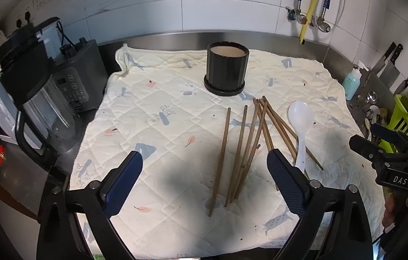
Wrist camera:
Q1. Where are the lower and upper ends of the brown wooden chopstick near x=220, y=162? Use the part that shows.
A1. x=209, y=216 and x=229, y=107

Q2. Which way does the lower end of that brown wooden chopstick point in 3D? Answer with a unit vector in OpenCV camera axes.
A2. x=-0.21, y=0.79, z=-0.58

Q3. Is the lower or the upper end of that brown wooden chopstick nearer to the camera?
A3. The lower end.

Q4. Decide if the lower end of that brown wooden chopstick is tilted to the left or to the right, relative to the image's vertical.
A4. To the left.

